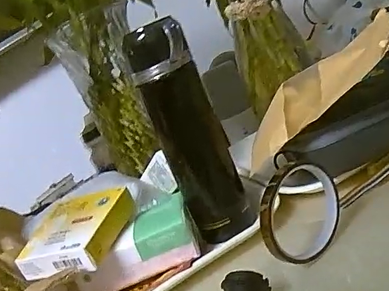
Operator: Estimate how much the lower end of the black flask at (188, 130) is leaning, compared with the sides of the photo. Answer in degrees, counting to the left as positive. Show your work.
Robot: Ends: lower (234, 236); upper (146, 24)
Result: -22
